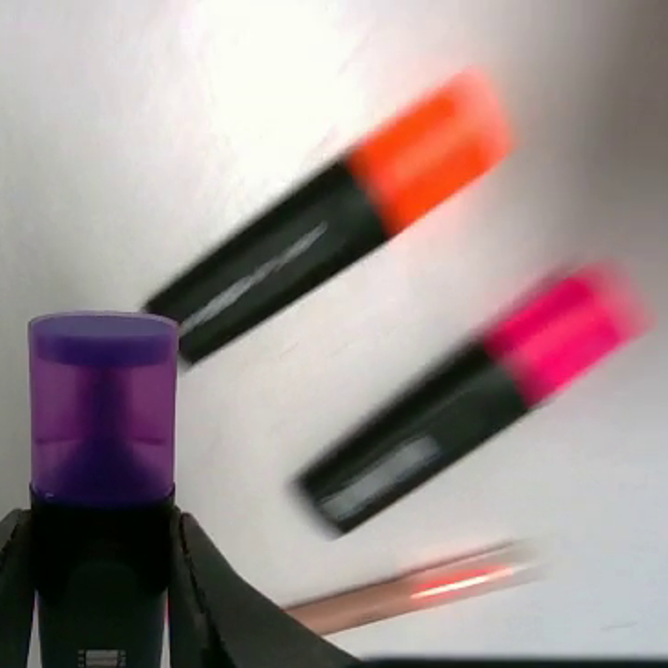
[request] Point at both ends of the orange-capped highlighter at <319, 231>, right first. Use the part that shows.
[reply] <496, 98> and <170, 342>
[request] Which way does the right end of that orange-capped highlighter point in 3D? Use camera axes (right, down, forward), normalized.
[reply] (0.81, -0.58, 0.08)
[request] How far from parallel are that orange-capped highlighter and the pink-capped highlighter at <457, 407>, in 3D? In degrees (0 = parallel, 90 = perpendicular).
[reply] 5°.
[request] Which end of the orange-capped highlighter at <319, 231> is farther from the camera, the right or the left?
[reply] Right.
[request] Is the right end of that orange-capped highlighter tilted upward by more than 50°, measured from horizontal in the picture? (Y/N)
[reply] N
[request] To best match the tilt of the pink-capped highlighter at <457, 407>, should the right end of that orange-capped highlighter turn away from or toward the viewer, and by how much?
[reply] 0°.
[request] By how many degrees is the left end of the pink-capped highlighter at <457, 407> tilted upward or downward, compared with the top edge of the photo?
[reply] Down by 37°.
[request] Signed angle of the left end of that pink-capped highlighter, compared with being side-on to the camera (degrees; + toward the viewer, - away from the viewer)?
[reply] 7
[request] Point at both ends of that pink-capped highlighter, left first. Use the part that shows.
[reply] <318, 513> and <621, 281>
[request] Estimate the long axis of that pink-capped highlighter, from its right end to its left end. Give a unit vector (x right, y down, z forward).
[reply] (-0.76, 0.64, -0.07)
